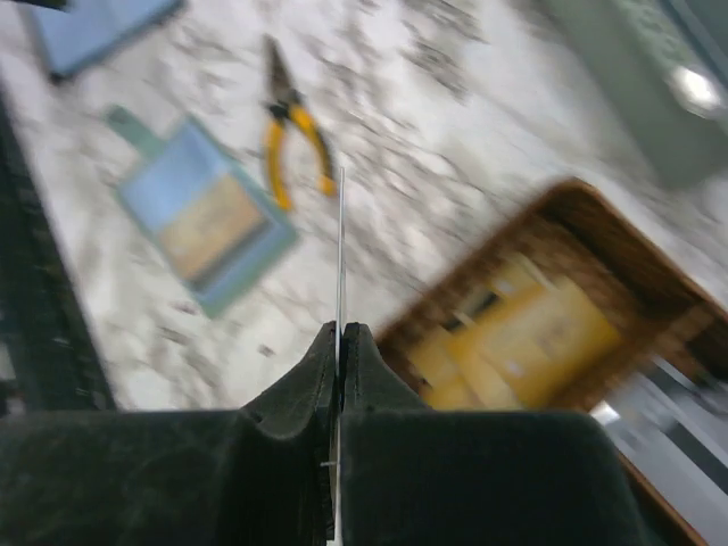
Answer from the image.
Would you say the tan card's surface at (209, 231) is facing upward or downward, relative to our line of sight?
Upward.
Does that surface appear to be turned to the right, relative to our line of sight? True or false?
False.
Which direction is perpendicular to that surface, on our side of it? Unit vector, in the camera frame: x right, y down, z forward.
x=-0.19, y=-0.14, z=-0.97
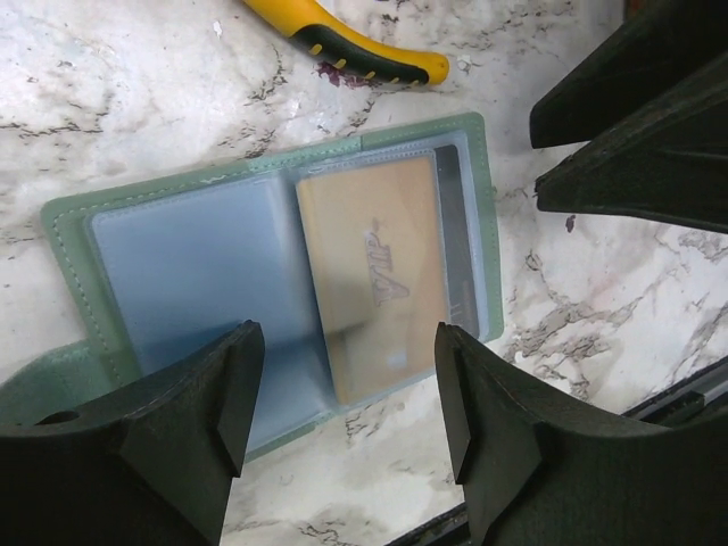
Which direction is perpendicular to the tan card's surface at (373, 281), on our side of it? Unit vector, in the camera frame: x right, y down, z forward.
x=0.45, y=0.15, z=-0.88
